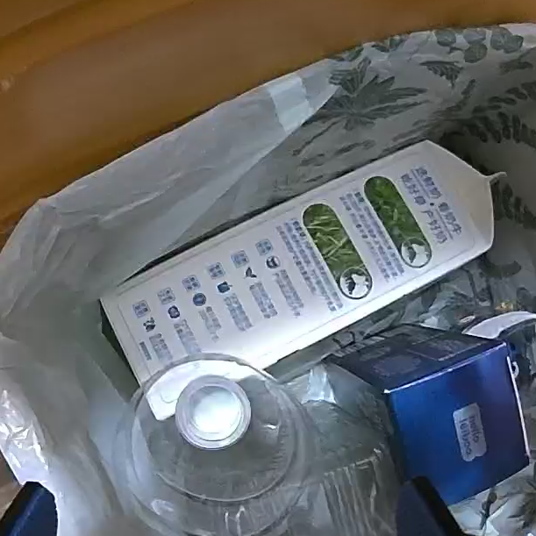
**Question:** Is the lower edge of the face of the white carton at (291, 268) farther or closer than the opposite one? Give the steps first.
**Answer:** Normal (right, down, forward): (0.05, -0.23, -0.97)
Result: closer

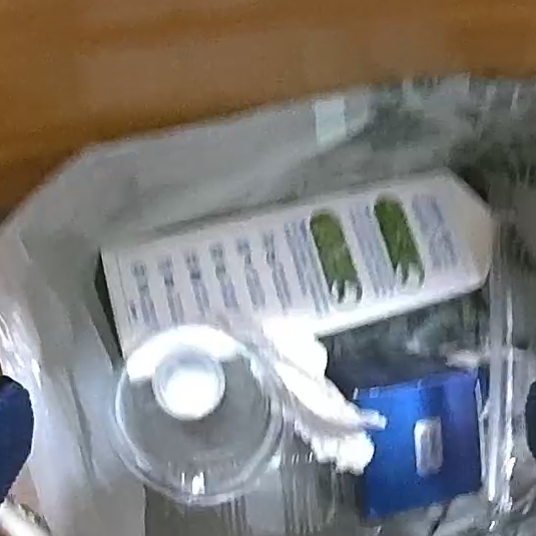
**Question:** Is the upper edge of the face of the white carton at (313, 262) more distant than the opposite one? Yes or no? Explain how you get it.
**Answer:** Normal (right, down, forward): (0.13, -0.22, -0.97)
Result: yes

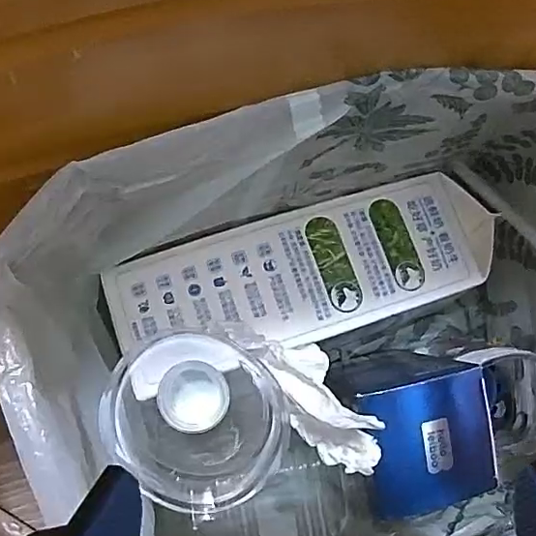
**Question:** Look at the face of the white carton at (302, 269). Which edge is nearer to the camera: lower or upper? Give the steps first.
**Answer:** Normal (right, down, forward): (0.07, -0.27, -0.96)
Result: lower

